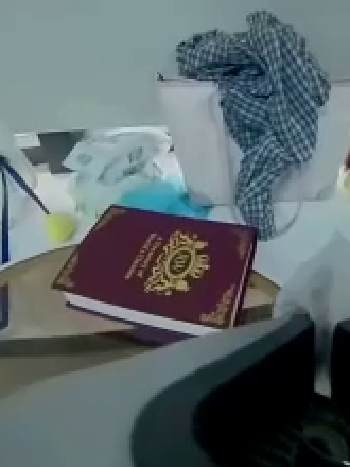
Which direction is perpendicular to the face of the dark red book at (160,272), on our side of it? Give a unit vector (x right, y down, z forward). [-0.16, -0.68, -0.72]
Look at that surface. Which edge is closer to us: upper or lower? The lower edge
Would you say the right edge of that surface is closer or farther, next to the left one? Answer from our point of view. Closer
